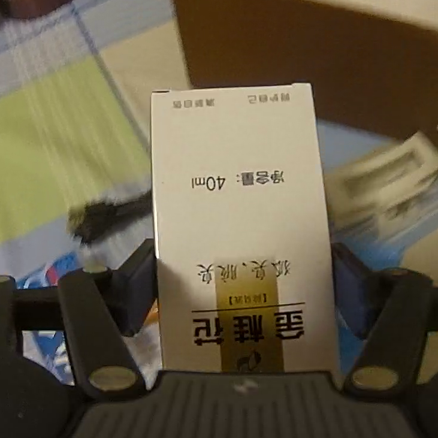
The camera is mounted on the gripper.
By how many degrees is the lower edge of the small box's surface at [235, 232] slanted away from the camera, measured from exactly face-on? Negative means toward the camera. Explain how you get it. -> Normal (right, down, forward): [-0.04, -0.11, -0.99]
Result: -4
